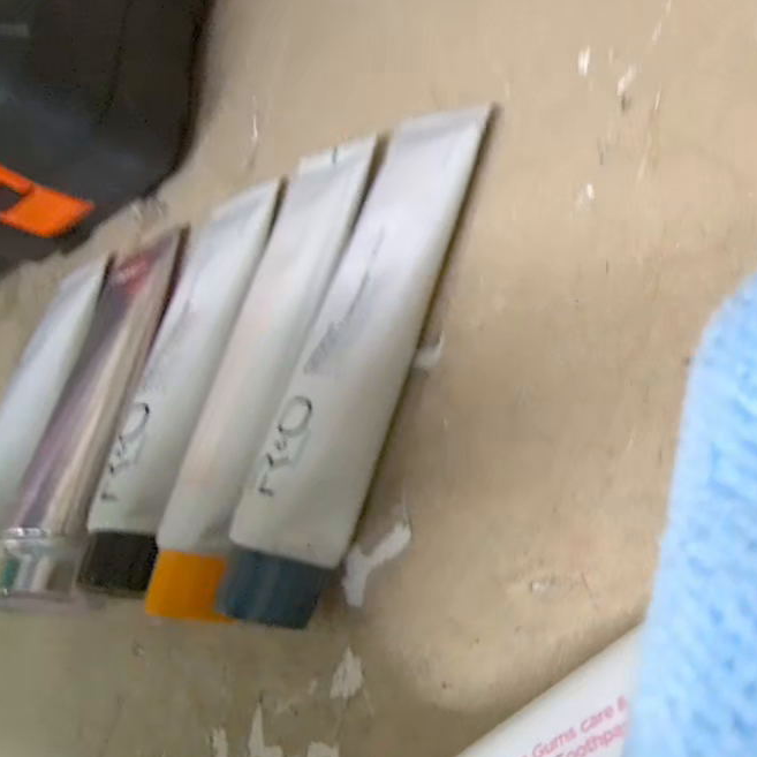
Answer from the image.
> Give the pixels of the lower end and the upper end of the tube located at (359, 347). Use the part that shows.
(255, 622) and (456, 91)
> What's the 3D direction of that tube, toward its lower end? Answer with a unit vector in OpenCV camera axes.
[-0.33, 0.91, -0.23]
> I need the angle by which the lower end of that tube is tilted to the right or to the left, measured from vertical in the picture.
21 deg to the left
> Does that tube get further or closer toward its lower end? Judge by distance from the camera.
Closer
